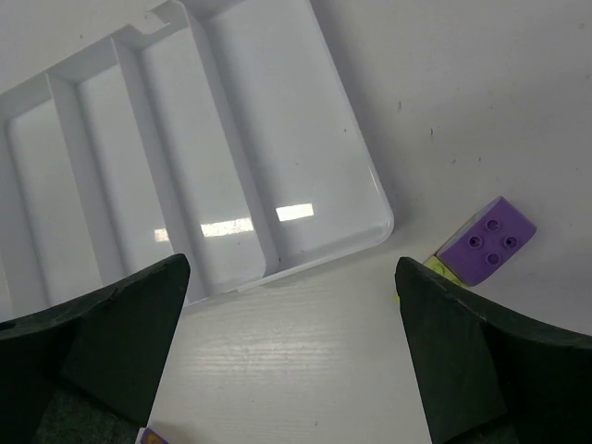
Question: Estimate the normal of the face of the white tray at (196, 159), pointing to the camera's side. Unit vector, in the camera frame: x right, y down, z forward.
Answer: x=-0.25, y=-0.03, z=-0.97

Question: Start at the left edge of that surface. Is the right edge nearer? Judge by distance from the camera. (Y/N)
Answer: Y

